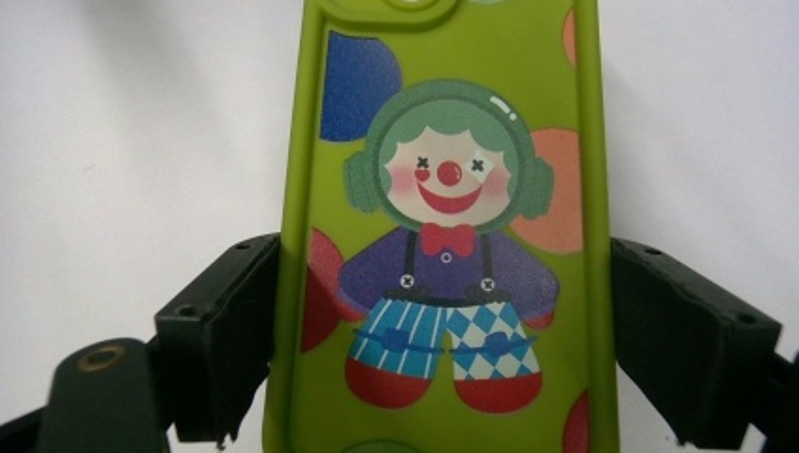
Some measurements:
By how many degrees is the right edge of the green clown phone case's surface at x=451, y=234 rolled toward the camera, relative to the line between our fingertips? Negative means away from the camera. 2
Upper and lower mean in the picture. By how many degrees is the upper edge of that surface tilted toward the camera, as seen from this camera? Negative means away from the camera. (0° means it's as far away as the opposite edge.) -7
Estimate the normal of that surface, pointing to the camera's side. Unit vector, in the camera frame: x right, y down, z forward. x=-0.03, y=-0.15, z=-0.99
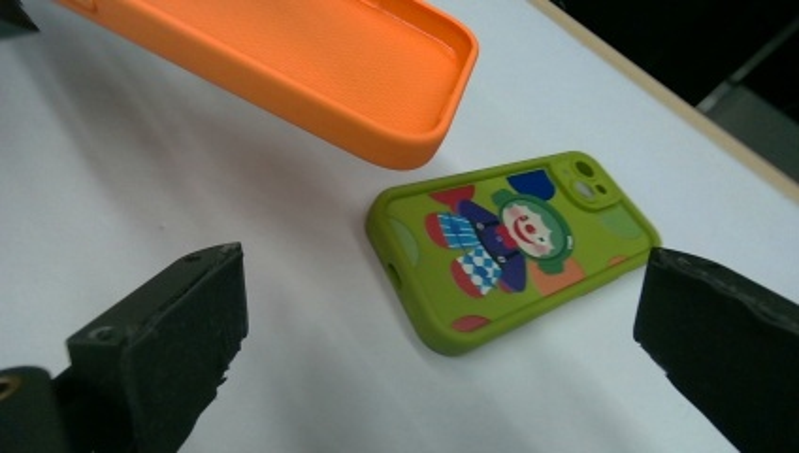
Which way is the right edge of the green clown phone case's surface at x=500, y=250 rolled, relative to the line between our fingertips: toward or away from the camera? Away from the camera.
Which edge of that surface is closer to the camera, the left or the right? The left edge.
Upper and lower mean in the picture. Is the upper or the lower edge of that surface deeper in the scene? The upper edge.
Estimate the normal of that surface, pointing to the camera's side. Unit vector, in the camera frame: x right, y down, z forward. x=0.29, y=-0.55, z=-0.78
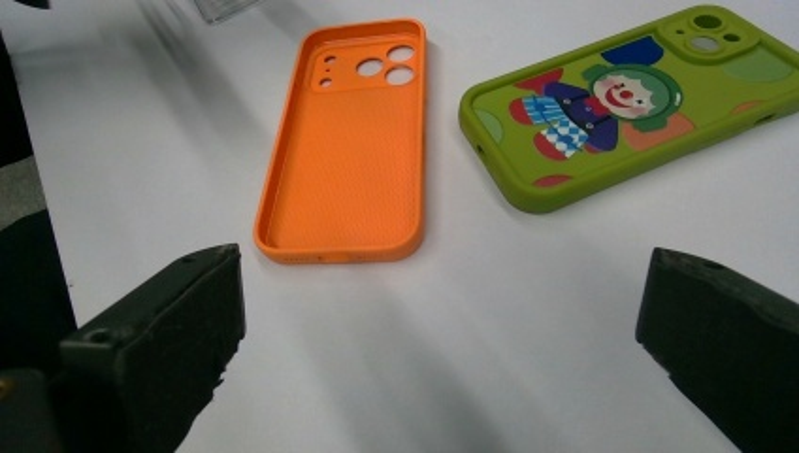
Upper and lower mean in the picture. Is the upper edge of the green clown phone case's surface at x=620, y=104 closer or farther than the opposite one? Farther.
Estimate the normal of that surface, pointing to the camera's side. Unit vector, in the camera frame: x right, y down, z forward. x=-0.15, y=-0.51, z=-0.85
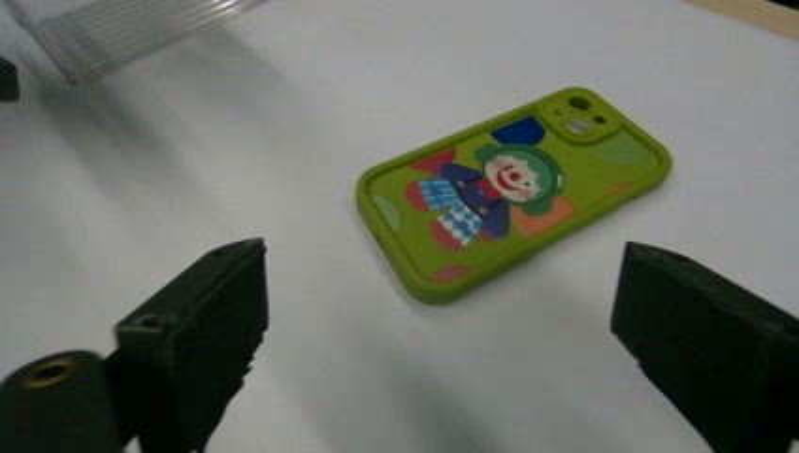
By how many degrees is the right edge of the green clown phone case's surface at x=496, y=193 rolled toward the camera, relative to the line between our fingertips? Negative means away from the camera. 2
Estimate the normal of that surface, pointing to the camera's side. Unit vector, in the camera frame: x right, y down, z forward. x=-0.02, y=-0.55, z=-0.83
